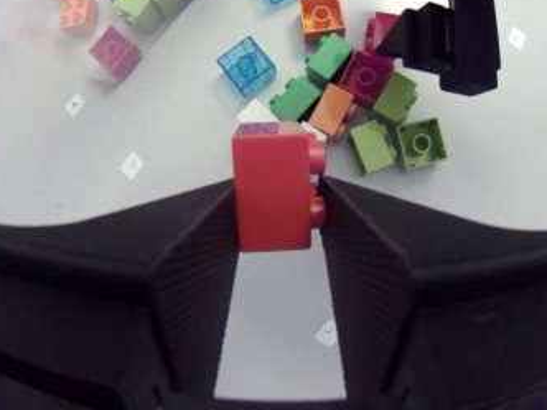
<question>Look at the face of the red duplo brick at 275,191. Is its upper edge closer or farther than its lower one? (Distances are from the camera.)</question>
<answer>closer</answer>
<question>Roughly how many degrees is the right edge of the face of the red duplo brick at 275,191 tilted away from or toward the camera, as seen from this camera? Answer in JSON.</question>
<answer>{"direction": "toward", "degrees": 1}</answer>
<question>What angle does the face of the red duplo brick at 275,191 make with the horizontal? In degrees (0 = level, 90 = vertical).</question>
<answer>22°</answer>
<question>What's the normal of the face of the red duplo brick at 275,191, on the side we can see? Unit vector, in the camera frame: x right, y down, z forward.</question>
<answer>(-0.02, 0.37, -0.93)</answer>
